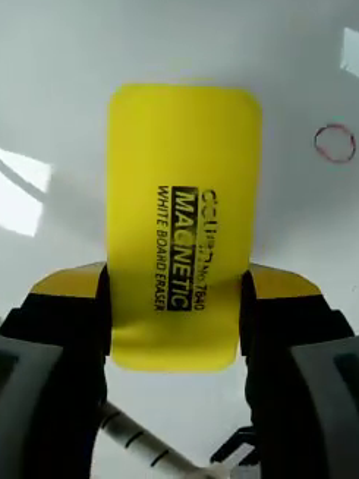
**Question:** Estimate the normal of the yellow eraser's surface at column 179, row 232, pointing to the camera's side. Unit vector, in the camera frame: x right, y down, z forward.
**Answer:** (0.07, 0.31, -0.95)

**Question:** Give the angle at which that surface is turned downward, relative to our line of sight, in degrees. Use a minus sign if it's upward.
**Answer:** 17

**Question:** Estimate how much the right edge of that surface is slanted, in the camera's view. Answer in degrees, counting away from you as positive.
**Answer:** 4

